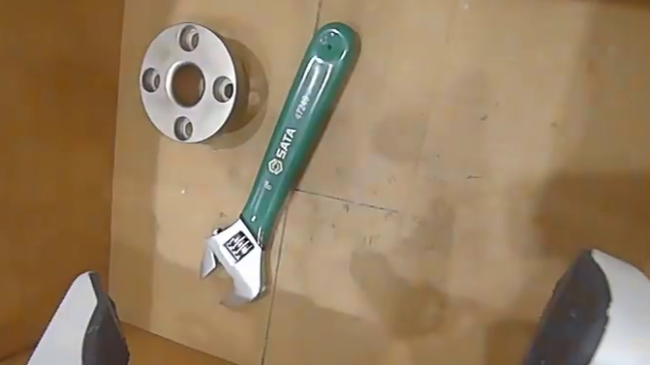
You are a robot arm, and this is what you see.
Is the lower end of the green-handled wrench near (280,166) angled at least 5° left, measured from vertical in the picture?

yes

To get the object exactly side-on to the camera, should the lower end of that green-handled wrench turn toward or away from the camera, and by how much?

turn it toward the camera by 16°

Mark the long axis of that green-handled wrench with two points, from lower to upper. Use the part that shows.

(217,300) and (346,25)

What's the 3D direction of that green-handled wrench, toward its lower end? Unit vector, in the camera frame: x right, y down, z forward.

[-0.45, 0.86, 0.24]

